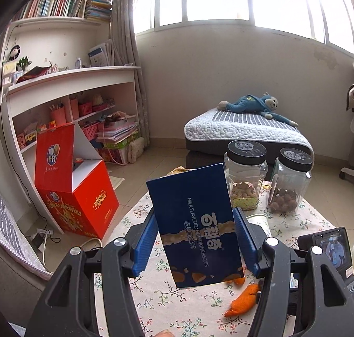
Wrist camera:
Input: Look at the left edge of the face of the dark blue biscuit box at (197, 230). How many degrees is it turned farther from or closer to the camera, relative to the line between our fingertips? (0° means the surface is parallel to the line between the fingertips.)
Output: farther from the camera by 6°
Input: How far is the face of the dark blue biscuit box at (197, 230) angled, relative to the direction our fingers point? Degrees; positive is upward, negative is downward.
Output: 19
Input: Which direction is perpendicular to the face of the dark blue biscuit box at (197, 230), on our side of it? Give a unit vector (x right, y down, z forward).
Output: [-0.20, -0.08, -0.98]
